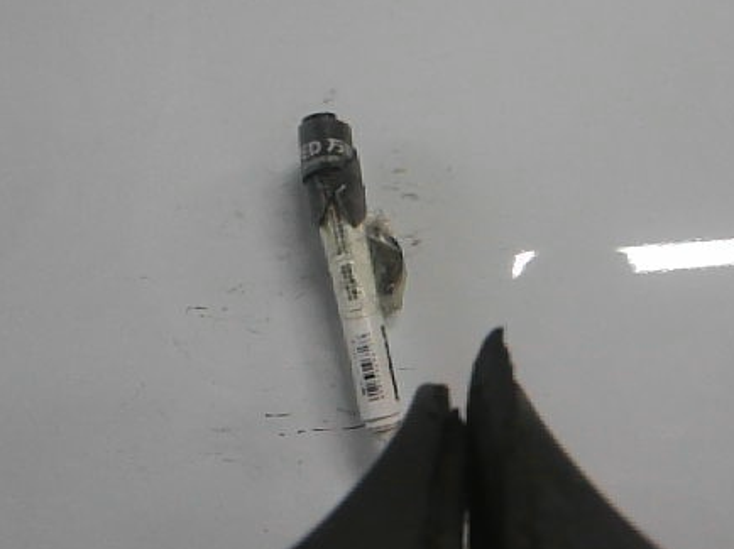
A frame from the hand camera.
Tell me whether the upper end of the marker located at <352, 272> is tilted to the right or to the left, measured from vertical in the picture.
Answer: Left
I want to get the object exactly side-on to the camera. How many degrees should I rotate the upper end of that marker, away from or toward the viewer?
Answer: Turn it toward the viewer by 1 degree
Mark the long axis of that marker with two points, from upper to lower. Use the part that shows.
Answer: <321, 113> and <383, 431>
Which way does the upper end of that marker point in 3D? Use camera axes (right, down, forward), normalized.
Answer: (-0.19, -0.98, 0.01)
